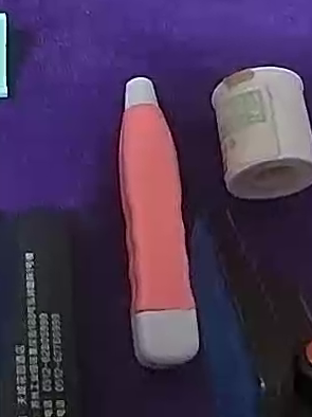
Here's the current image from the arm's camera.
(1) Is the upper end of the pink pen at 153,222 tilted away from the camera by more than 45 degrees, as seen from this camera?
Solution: No
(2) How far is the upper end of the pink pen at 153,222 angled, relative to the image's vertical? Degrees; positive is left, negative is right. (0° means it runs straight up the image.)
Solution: 6
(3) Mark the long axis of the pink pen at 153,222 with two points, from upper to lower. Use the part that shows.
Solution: 137,77 and 167,367
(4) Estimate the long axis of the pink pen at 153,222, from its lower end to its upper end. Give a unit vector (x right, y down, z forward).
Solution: [-0.10, -0.91, 0.41]
